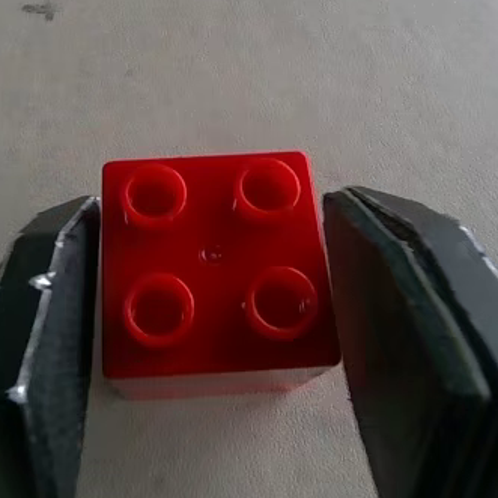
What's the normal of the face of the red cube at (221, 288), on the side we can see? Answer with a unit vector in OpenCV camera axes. (0.10, -0.18, -0.98)
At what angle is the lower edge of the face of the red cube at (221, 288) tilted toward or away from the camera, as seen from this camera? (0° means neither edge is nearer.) 7 deg toward
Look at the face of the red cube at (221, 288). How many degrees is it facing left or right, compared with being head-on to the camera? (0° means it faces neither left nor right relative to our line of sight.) 3 deg right
